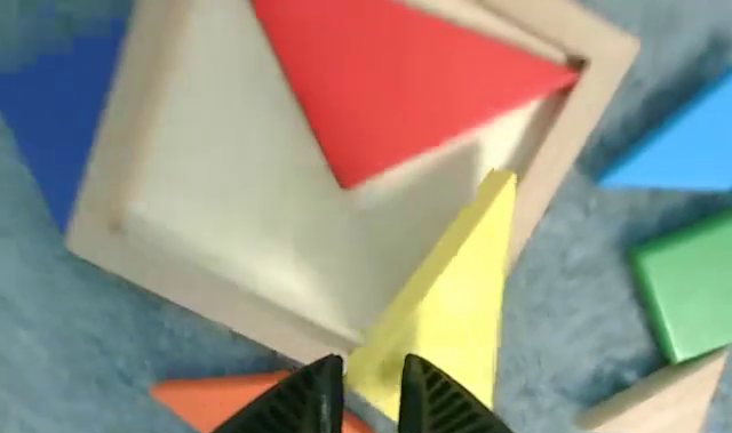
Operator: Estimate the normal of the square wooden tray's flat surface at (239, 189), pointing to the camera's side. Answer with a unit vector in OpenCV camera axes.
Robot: [-0.08, 0.16, -0.98]
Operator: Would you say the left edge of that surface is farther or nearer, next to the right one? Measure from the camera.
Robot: Farther
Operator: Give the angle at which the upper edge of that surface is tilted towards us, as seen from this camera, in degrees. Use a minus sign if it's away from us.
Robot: 7
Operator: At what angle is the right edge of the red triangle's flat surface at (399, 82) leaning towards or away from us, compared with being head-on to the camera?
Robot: 2 degrees towards
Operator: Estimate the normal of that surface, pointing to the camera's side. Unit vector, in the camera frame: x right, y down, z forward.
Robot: [-0.10, 0.15, -0.98]
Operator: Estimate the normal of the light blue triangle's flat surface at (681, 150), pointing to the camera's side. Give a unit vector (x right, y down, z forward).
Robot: [-0.11, 0.20, -0.97]
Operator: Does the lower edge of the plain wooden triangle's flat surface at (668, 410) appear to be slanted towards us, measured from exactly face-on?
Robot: Nope
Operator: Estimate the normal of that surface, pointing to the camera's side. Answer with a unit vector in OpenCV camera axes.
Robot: [-0.11, 0.18, -0.98]
